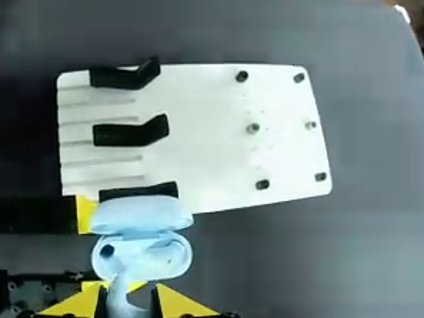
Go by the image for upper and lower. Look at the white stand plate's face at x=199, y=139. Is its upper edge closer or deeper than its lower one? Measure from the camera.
Deeper

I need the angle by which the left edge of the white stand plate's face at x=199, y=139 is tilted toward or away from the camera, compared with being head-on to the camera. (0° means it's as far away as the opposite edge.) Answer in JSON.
{"direction": "toward", "degrees": 16}

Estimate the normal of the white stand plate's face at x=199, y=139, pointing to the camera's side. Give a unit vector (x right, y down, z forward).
[0.30, -0.19, -0.93]

